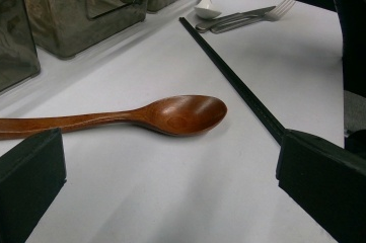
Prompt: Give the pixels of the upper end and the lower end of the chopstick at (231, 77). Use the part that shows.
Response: (180, 17) and (285, 140)

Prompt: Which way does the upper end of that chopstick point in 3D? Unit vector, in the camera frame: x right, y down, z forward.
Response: [-0.39, -0.74, 0.55]

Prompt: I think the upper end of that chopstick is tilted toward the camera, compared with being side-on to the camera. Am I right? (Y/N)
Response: N

